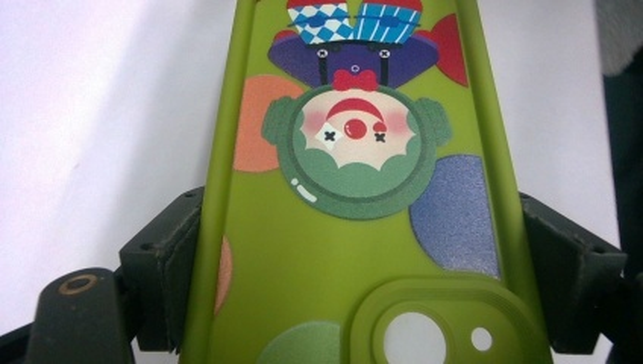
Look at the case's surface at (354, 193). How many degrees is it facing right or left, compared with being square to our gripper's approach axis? left by 1 degree
